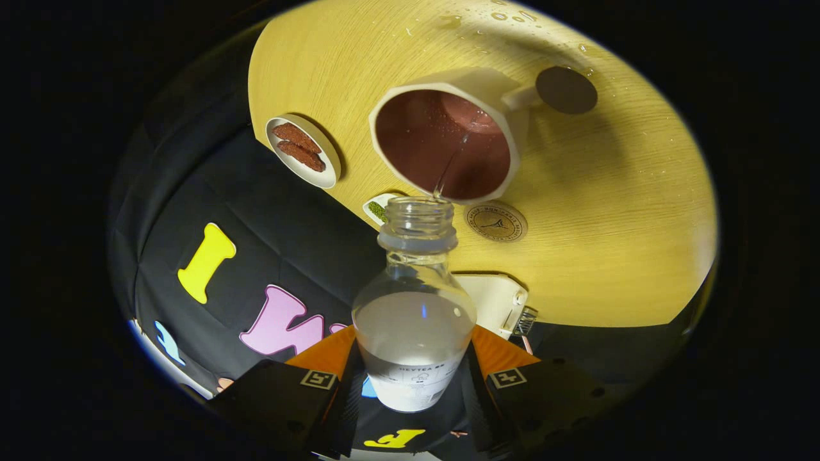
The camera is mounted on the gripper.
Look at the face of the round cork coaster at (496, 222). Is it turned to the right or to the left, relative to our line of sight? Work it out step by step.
Normal (right, down, forward): (-0.53, 0.76, -0.39)
Result: Left
